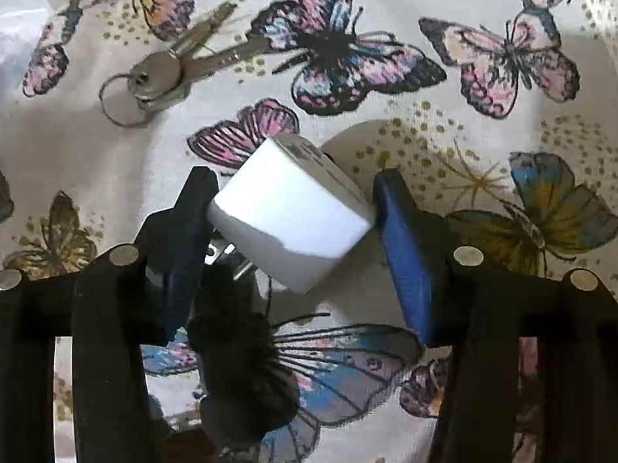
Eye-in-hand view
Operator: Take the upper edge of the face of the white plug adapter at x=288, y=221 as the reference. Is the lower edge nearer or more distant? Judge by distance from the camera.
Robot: more distant
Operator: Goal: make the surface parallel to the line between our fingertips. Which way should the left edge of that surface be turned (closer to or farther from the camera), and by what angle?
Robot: turn it 3 degrees closer to the camera
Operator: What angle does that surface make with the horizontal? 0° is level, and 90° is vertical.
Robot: 38 degrees
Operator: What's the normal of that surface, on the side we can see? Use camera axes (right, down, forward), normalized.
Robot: x=-0.01, y=0.46, z=-0.89
